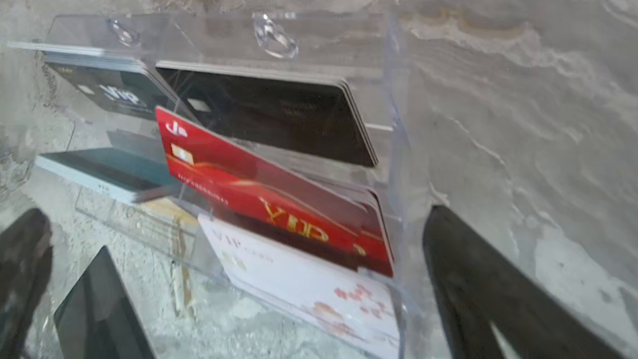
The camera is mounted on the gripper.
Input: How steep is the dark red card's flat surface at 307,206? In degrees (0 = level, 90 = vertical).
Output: 48 degrees
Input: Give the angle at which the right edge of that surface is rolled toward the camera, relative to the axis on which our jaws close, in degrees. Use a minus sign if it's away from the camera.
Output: 31
